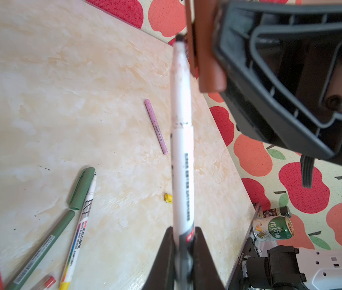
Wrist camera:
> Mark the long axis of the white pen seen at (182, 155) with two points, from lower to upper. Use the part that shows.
(186, 289) and (178, 34)
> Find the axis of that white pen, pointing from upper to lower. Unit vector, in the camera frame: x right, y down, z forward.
(0.04, 0.97, 0.22)
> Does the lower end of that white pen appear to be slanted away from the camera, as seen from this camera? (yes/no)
yes
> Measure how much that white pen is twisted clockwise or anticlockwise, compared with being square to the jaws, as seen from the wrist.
anticlockwise by 2 degrees
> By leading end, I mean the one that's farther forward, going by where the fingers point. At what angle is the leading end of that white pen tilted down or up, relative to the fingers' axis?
up by 75 degrees
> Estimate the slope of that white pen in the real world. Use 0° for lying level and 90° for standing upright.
29 degrees
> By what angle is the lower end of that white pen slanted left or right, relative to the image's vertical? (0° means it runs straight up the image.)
right by 2 degrees
